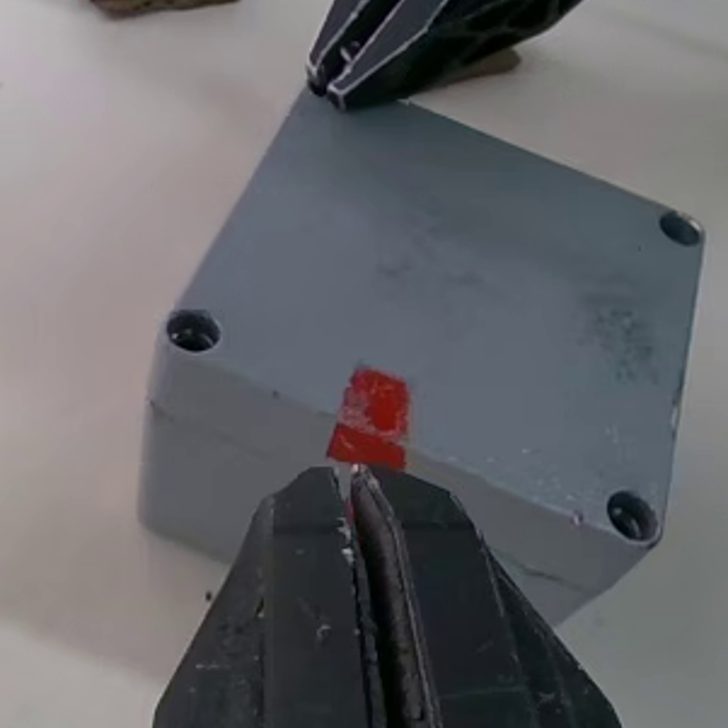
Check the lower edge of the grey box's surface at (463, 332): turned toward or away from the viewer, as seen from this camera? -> Toward.
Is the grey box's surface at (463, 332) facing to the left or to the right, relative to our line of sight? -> Right.
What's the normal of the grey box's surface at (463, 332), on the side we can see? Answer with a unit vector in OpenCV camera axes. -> (0.28, -0.55, -0.79)
